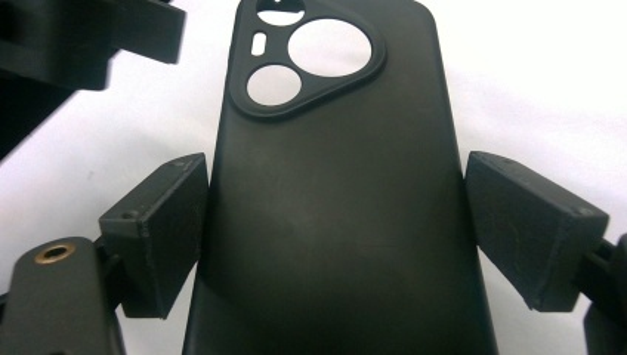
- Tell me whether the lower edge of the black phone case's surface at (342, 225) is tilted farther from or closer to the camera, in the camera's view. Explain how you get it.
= Normal (right, down, forward): [0.04, -0.40, -0.92]
Result: closer to the camera
